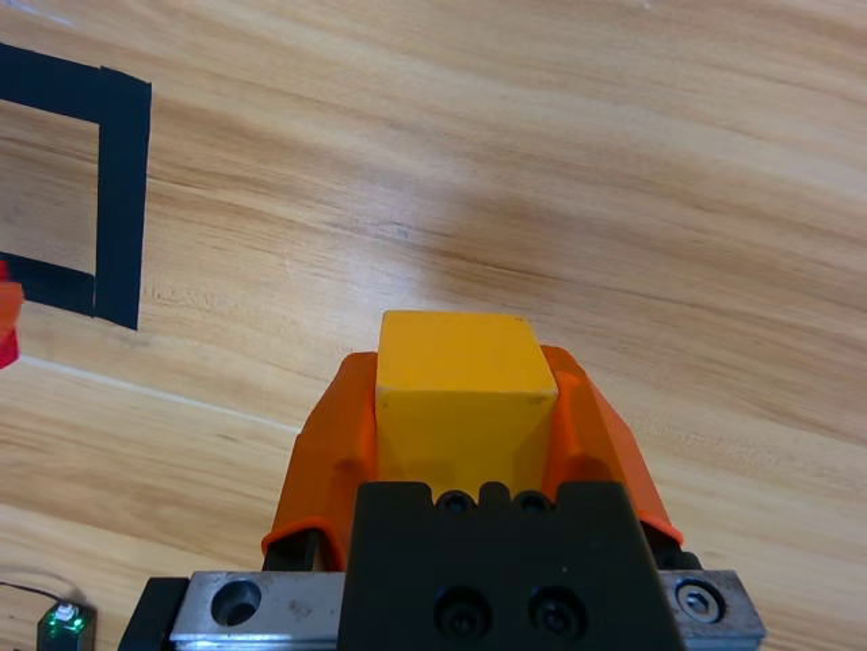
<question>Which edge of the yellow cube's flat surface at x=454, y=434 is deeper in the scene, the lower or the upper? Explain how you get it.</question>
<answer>Normal (right, down, forward): [0.02, 0.45, -0.89]
Result: the lower edge</answer>
